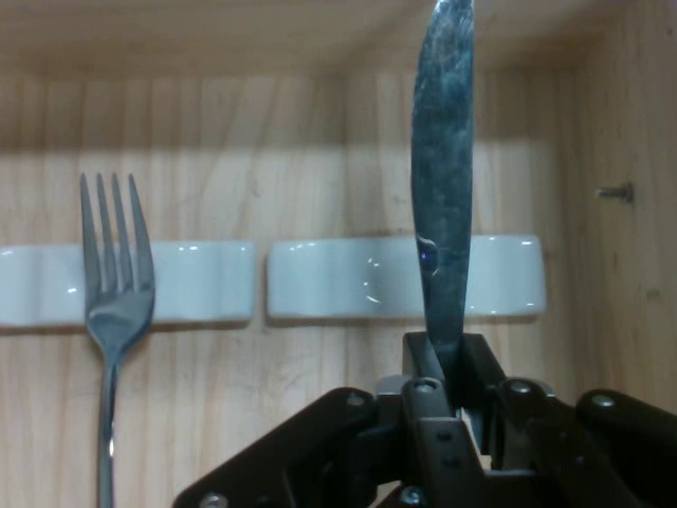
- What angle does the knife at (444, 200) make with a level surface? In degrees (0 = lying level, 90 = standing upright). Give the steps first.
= Ends: upper (443, 0); lower (445, 389)
Axis, lower to upper (right, down, forward): (-0.04, -0.98, -0.22)
Up: (-0.02, -0.18, -0.98)
Result: 23 deg
